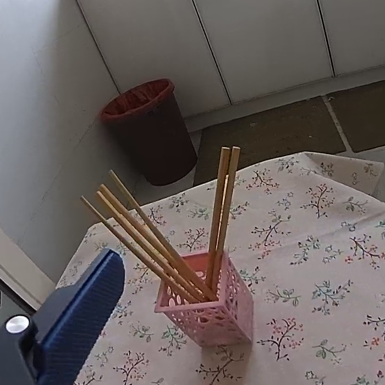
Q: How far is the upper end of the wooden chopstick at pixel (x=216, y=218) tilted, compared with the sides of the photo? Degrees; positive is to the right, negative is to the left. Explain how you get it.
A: Ends: upper (x=225, y=147); lower (x=208, y=288)
Result: 7
